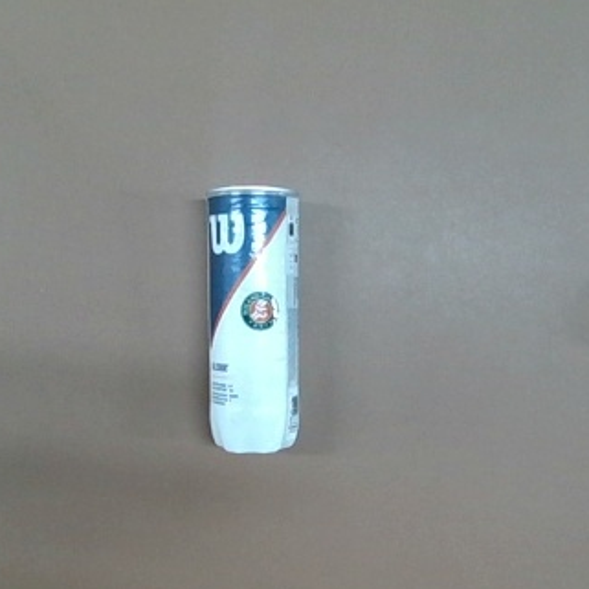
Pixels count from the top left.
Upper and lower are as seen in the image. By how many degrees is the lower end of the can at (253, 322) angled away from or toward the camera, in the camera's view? 4° away from the camera
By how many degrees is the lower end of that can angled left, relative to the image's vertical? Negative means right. -1
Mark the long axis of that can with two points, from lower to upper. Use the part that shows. (256, 452) and (249, 186)
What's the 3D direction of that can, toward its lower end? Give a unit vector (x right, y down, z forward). [0.01, 1.00, 0.03]
